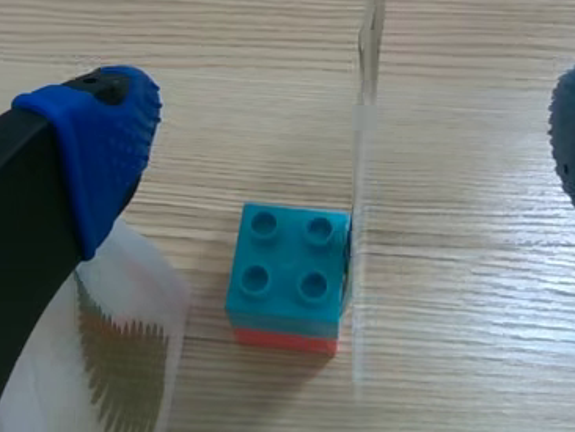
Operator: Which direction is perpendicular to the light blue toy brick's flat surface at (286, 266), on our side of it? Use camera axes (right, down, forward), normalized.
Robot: x=-0.08, y=-0.30, z=-0.95
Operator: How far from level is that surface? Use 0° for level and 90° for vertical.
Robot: 6°
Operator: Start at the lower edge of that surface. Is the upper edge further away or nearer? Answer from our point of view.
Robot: further away
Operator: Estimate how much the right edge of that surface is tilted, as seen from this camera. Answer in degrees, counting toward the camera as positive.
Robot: 5
